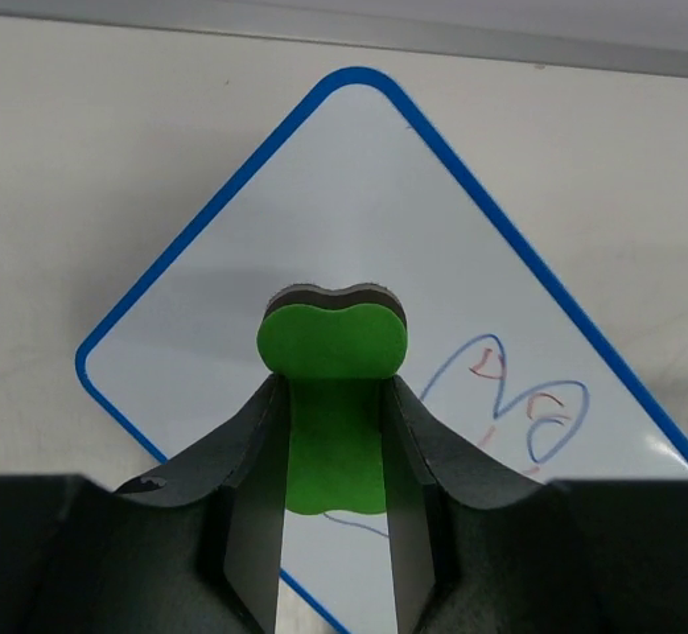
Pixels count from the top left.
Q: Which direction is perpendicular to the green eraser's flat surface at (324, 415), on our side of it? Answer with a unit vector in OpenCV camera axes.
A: (0.00, 0.36, -0.93)
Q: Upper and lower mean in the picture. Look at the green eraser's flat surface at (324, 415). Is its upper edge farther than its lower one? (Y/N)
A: N
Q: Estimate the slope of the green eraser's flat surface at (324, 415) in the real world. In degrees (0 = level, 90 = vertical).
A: 31 deg.
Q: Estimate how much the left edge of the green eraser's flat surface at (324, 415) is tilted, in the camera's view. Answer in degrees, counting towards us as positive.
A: -2
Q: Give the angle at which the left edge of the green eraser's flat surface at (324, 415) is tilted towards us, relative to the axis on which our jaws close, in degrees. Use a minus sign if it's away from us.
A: 0
